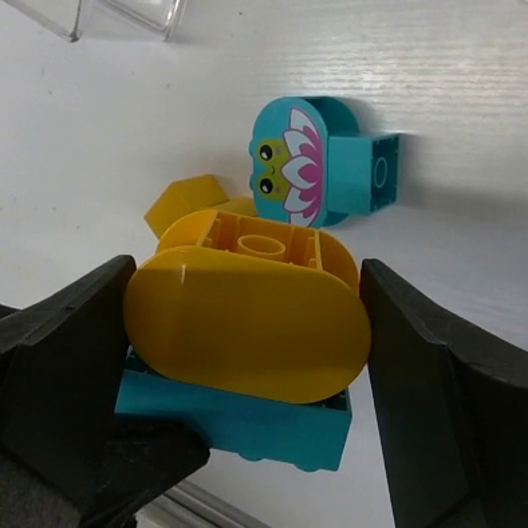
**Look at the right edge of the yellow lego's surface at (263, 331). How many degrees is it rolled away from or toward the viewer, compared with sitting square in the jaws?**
0 degrees

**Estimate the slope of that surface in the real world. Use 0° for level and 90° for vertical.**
33 degrees

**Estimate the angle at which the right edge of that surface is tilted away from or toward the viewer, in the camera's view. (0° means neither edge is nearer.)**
1 degree toward the viewer

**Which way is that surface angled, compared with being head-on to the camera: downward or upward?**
downward

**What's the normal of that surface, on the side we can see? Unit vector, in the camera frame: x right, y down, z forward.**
x=-0.01, y=0.33, z=-0.94

